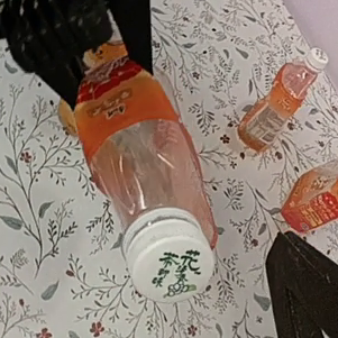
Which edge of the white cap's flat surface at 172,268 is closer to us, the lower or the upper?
upper

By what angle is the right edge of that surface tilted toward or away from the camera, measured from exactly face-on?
away by 15°

